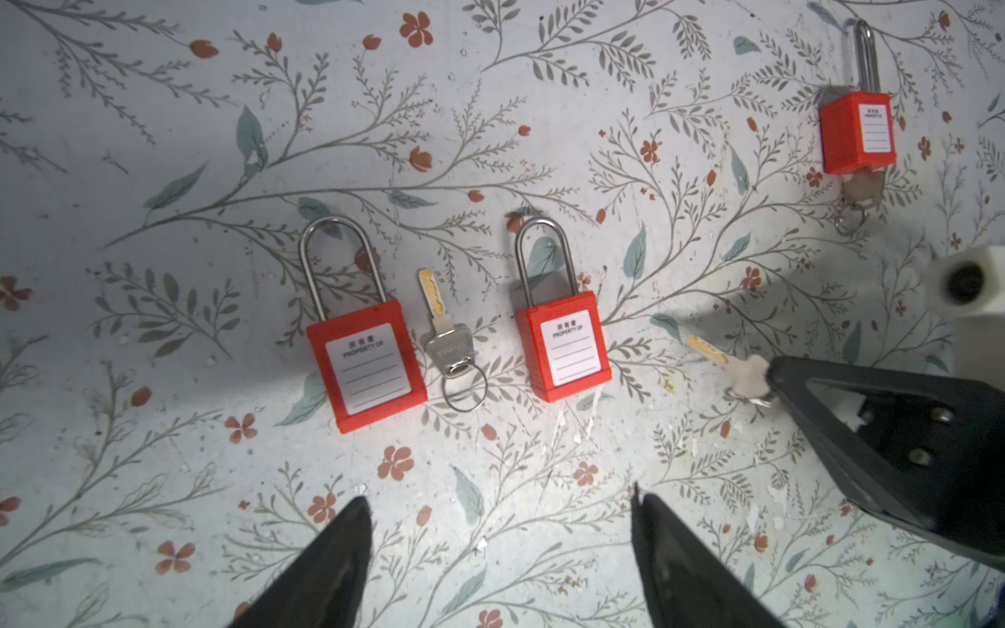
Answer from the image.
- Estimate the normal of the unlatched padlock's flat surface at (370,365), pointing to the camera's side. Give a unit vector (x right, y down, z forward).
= (0.28, -0.01, -0.96)
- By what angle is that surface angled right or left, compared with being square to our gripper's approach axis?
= right by 17 deg
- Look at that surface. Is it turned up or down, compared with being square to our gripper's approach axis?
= up
